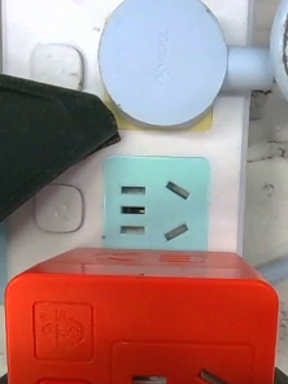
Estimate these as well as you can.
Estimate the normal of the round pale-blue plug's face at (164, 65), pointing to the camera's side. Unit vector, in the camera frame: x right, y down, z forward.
(-0.09, 0.07, -0.99)

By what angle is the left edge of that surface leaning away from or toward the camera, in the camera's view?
away by 3°

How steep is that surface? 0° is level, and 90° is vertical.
17°

